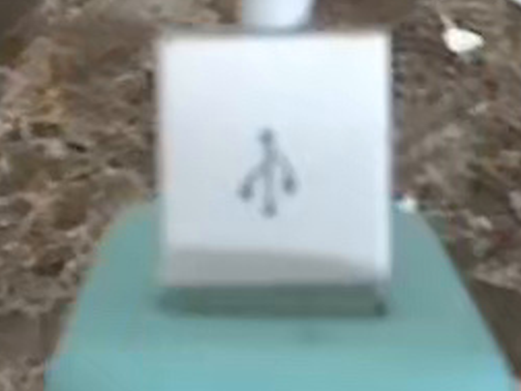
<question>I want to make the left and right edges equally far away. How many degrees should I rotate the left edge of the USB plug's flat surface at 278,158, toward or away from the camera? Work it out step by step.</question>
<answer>Normal (right, down, forward): [0.05, 0.16, -0.99]
Result: Turn it away from the camera by 4 degrees</answer>
